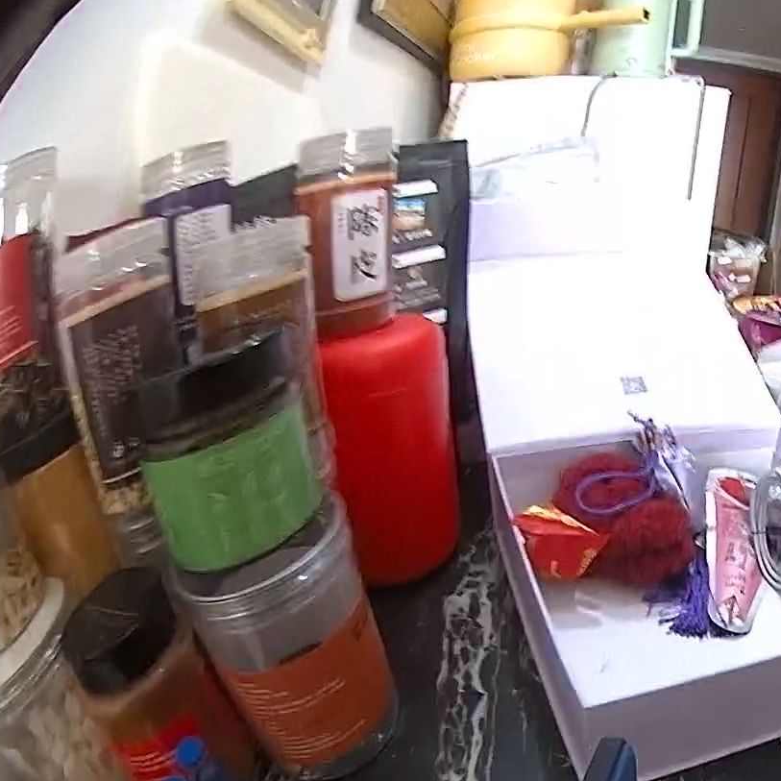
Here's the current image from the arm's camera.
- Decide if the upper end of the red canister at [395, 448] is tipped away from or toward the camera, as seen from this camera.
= Toward the camera.
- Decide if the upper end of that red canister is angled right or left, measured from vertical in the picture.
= Left.
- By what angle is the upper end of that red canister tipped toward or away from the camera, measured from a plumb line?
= Away from the camera by 2 degrees.
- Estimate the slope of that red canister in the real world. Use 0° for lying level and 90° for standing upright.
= 88 degrees.
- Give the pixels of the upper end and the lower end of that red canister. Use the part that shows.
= [380, 319] and [421, 577]
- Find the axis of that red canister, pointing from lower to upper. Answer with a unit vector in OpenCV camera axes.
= x=-0.16, y=-0.95, z=-0.26
